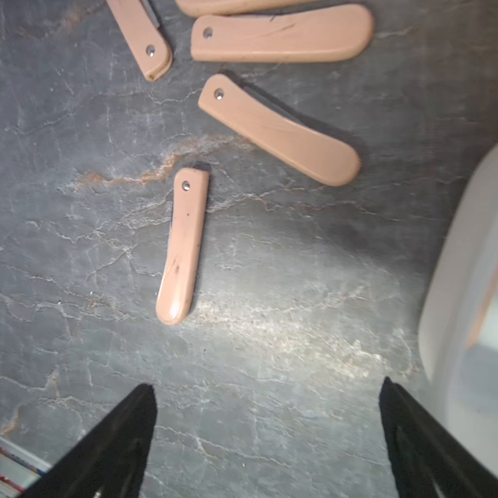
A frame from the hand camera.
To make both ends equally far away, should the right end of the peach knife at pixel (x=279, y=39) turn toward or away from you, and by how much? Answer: turn it 15° away from me
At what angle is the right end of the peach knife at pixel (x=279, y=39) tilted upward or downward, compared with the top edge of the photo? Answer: 1° upward
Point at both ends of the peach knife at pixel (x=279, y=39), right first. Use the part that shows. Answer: (x=373, y=36) and (x=189, y=41)
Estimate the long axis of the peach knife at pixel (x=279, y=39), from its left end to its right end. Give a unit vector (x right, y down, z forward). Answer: (0.94, 0.15, -0.29)
